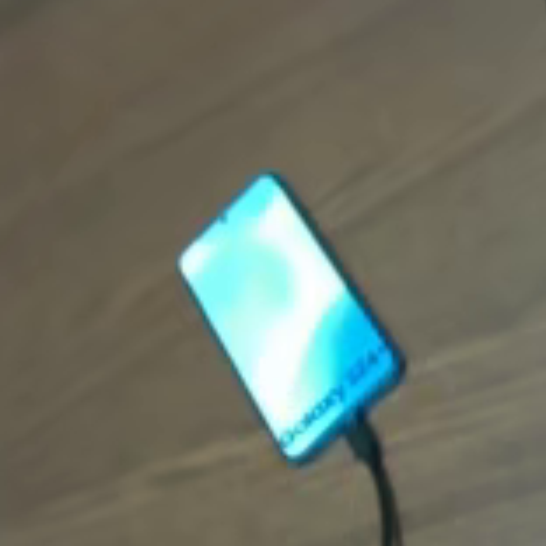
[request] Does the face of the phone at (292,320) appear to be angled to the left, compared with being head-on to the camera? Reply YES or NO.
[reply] YES
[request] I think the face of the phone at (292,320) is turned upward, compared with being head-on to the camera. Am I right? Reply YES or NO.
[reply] YES
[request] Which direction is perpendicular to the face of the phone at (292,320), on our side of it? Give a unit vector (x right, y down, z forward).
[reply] x=-0.62, y=-0.40, z=-0.68
